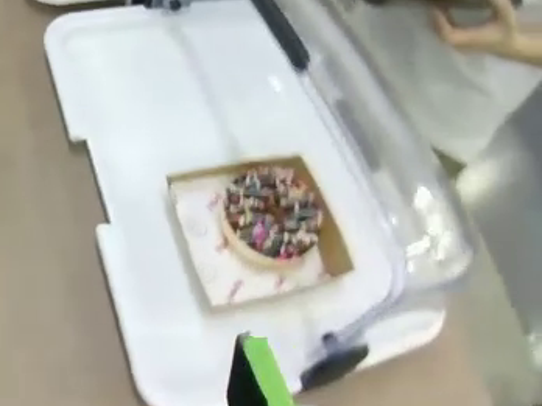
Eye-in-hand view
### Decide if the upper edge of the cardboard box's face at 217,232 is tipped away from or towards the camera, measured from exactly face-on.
away

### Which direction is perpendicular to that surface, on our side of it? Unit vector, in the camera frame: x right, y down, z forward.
[0.14, -0.46, -0.87]

